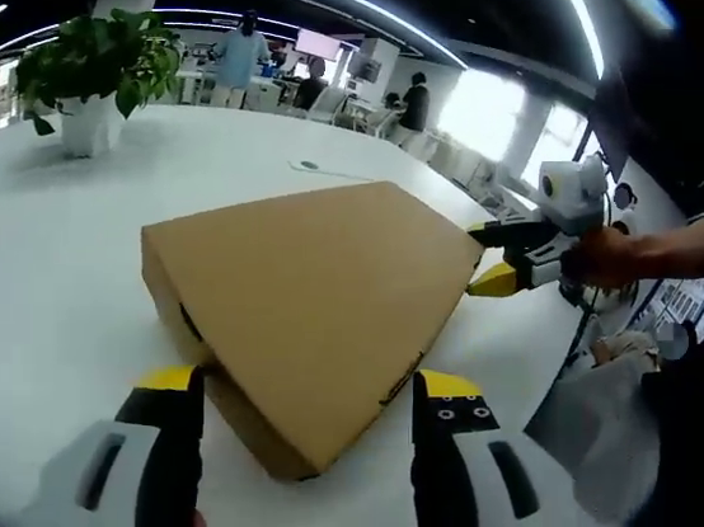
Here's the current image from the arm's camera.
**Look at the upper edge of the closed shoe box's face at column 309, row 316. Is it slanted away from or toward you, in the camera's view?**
Away from me.

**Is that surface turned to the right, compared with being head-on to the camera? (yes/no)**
Yes.

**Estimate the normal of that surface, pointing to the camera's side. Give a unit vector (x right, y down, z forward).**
[0.39, -0.73, -0.56]

